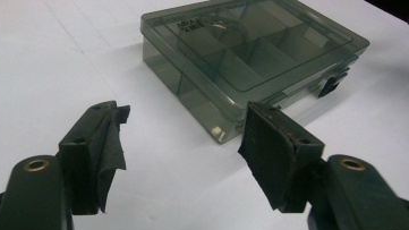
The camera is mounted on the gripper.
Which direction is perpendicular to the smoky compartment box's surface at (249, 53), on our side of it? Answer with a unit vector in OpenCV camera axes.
[0.26, -0.69, -0.68]
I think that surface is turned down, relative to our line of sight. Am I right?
no
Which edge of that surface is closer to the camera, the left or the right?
the left edge
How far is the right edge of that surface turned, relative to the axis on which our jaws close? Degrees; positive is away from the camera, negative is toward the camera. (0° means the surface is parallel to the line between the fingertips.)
9
